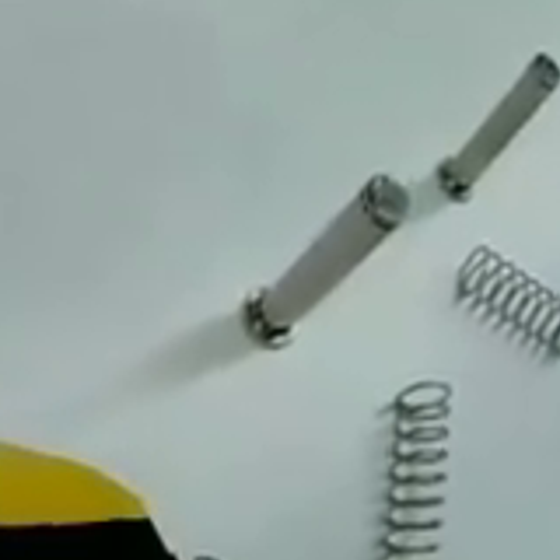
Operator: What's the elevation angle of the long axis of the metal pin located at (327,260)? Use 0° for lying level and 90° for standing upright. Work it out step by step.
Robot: Ends: upper (400,183); lower (250,335)
Axis, lower to upper (right, down, forward): x=0.46, y=-0.46, z=-0.76
Up: x=0.44, y=-0.46, z=-0.77
Result: 89°
